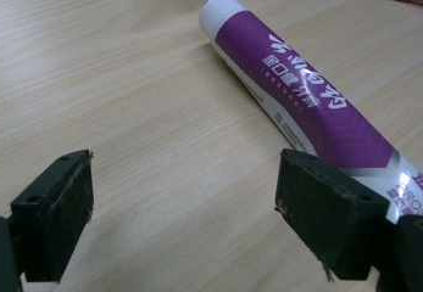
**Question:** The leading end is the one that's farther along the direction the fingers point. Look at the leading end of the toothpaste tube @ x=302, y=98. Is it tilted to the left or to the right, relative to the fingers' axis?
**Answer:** left

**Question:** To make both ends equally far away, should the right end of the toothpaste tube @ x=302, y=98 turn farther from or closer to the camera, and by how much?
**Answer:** turn it 19 degrees farther from the camera

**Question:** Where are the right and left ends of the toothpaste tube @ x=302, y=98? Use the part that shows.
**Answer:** x=421, y=215 and x=206, y=4

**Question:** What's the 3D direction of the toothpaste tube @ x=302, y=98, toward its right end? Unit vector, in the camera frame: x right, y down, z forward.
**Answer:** x=0.55, y=0.77, z=-0.33

